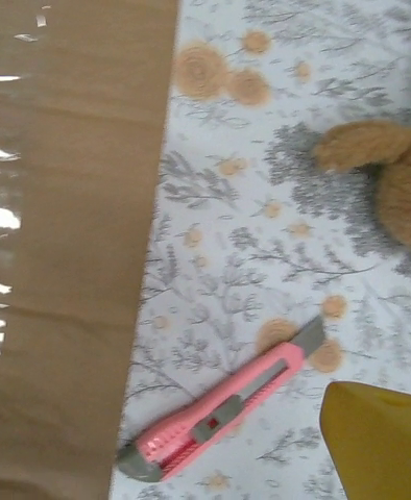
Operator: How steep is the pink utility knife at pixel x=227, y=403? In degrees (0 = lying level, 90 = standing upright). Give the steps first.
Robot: Ends: right x=329, y=324; left x=124, y=481
Axis, left to right (right, down, forward): [0.77, -0.51, 0.38]
Up: [0.37, -0.05, -0.93]
Result: 3°
